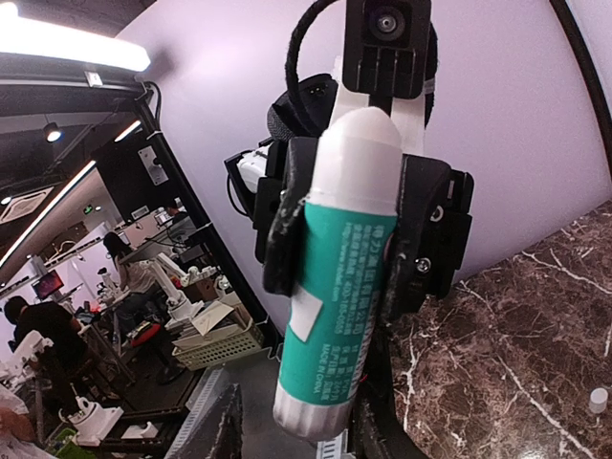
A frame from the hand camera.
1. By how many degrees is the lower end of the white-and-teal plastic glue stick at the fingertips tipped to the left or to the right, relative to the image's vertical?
left by 9 deg
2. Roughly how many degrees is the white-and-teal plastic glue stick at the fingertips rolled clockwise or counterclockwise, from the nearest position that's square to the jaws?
CW by 8 deg
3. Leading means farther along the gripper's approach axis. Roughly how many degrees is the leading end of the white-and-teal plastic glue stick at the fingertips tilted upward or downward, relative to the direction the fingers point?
up by 73 deg
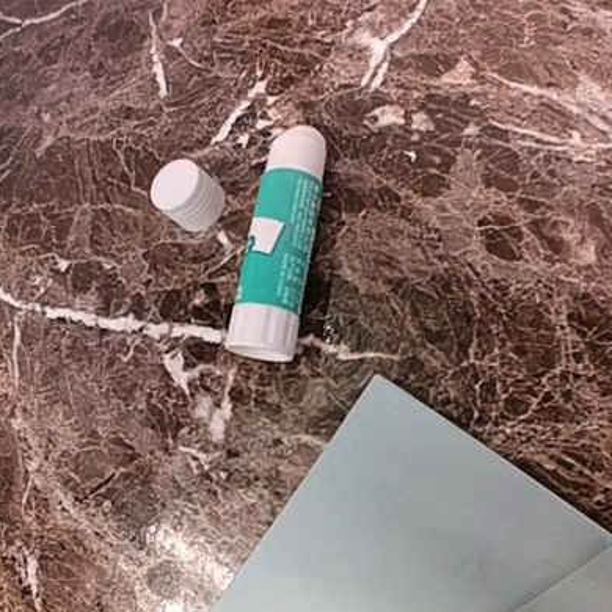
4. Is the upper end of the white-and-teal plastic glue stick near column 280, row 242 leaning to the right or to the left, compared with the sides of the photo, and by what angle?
right by 10 deg
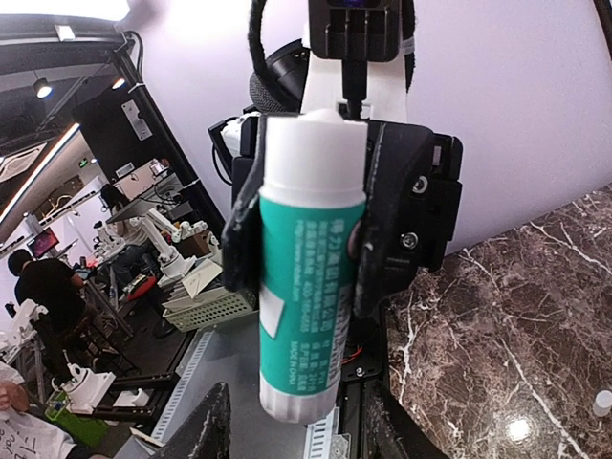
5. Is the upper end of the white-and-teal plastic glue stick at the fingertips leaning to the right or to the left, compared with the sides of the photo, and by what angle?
right by 3 deg
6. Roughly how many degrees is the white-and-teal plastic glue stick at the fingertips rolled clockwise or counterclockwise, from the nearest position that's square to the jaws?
CW by 3 deg
